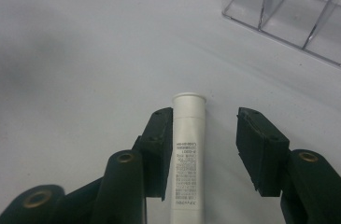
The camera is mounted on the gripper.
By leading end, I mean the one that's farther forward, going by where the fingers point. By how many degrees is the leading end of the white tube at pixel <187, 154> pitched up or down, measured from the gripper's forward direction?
Up by 57 degrees.
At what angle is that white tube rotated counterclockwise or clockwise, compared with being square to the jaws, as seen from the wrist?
0 degrees.
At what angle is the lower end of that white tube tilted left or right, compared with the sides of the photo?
0 degrees.
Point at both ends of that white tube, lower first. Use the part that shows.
<187, 223> and <188, 92>
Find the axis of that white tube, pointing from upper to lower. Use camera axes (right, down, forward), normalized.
x=-0.03, y=0.96, z=-0.26
